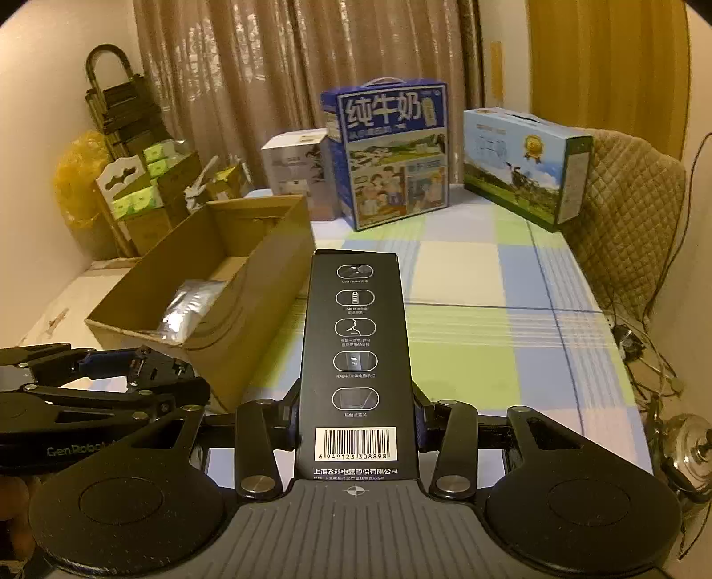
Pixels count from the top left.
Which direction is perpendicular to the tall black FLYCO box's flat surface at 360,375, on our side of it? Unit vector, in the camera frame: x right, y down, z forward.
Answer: x=-0.02, y=-0.66, z=-0.75
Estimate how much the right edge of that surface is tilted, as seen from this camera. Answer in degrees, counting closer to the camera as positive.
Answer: 0
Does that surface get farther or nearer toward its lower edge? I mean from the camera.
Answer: Nearer.
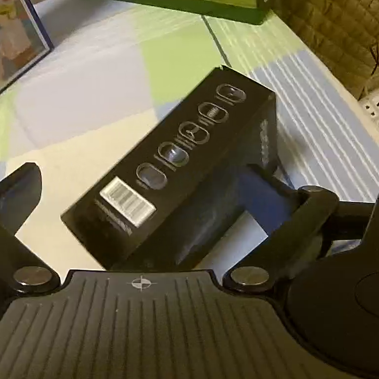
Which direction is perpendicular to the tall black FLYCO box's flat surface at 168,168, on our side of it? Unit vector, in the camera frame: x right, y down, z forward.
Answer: x=-0.15, y=-0.45, z=-0.88
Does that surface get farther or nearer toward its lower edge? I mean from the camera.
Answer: Nearer.
